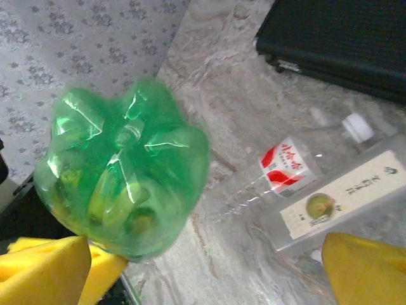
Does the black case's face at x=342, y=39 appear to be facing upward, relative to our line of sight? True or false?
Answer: True.
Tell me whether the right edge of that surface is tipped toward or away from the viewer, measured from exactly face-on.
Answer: Toward the viewer.
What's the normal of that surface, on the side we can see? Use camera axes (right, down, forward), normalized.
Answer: (-0.67, -0.21, -0.72)
